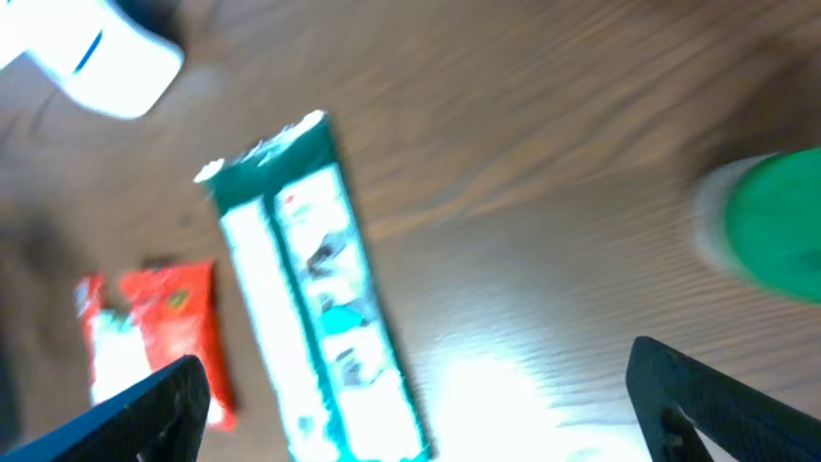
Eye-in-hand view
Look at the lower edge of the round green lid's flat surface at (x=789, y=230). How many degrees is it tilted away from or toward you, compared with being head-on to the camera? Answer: 6° away from me
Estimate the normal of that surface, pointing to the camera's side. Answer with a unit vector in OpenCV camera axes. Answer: [-0.60, 0.11, -0.79]
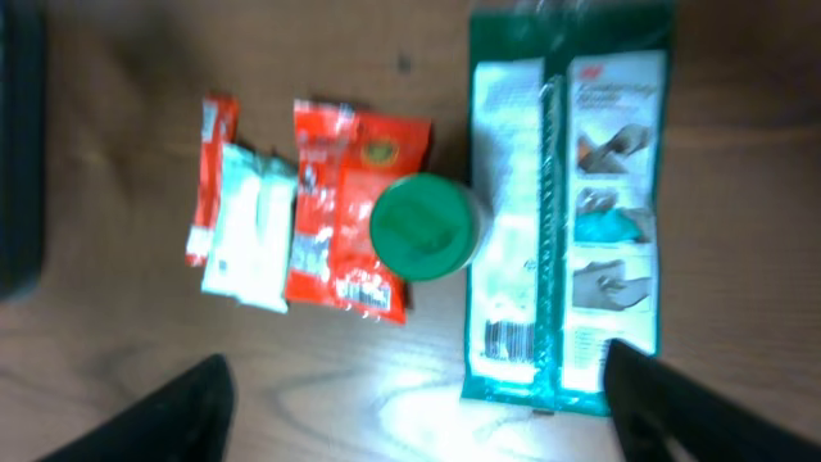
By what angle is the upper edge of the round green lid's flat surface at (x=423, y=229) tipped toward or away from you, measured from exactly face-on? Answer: 2° toward me
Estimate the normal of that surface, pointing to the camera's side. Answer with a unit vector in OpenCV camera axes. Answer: [-0.26, 0.04, -0.97]
